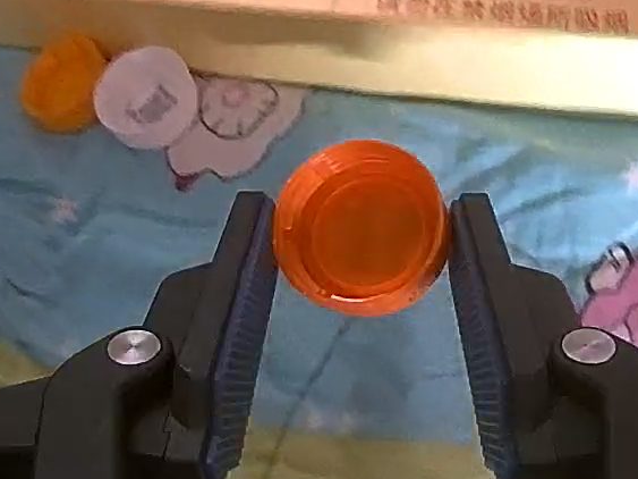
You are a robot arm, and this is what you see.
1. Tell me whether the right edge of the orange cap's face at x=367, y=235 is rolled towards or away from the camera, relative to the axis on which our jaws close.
Towards.
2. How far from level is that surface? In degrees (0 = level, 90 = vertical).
16°.
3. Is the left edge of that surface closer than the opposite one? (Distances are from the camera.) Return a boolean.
False
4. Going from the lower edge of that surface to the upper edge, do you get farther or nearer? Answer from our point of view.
Farther.
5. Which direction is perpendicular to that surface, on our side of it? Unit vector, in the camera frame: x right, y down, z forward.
x=-0.31, y=-0.17, z=-0.94
